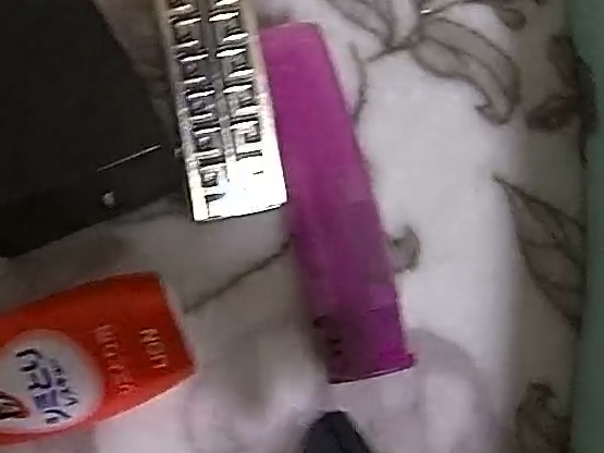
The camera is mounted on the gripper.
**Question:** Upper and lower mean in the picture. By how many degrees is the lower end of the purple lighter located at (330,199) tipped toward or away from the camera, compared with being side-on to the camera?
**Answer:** 12 degrees toward

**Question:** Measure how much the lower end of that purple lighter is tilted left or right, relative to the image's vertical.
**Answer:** 12 degrees right

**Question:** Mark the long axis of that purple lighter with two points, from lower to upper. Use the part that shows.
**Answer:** (362,380) and (284,20)

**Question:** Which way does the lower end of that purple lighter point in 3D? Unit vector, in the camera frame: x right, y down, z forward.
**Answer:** x=0.20, y=0.97, z=-0.17

